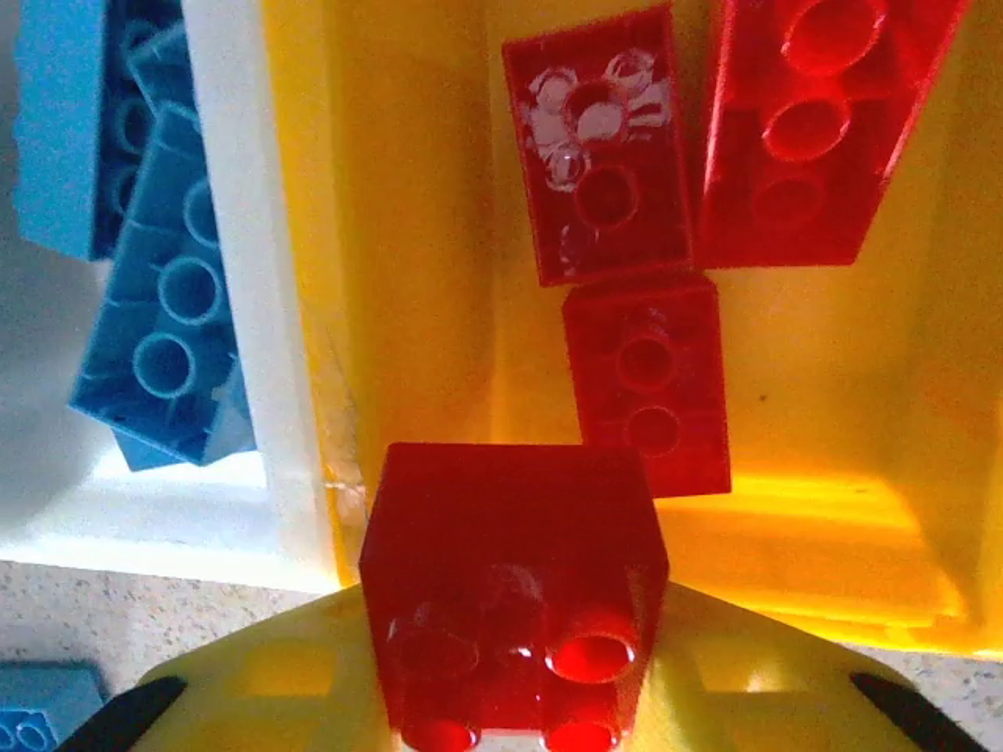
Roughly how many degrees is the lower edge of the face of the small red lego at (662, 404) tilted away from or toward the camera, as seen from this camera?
away from the camera by 21°

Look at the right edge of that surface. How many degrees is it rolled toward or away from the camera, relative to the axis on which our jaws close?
toward the camera by 6°

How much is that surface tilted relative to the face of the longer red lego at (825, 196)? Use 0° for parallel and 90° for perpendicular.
35°

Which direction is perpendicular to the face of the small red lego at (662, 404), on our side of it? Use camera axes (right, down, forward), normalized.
[-0.12, 0.31, -0.94]

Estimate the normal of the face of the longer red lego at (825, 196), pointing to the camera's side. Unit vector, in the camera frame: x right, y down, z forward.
[-0.19, 0.79, -0.58]

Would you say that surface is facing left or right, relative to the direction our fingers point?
left

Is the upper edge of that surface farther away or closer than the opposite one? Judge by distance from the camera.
closer

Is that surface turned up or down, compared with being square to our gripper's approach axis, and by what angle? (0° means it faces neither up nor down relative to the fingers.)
down by 28°

